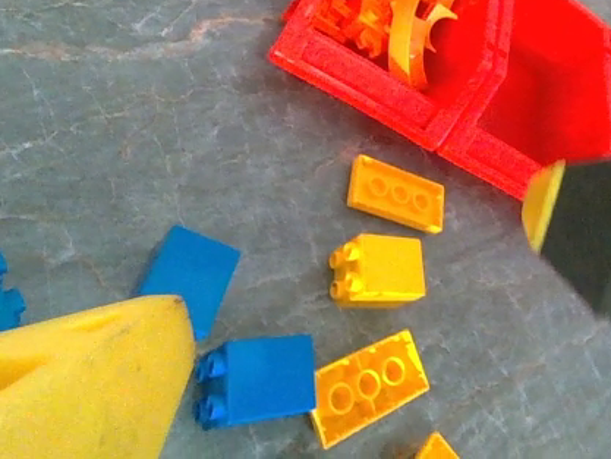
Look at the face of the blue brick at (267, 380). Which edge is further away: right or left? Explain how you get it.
Normal (right, down, forward): x=0.41, y=-0.28, z=-0.87
Result: The right edge.
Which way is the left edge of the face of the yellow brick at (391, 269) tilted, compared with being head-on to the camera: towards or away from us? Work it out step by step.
Normal (right, down, forward): x=0.41, y=-0.29, z=-0.87
Result: Towards us.
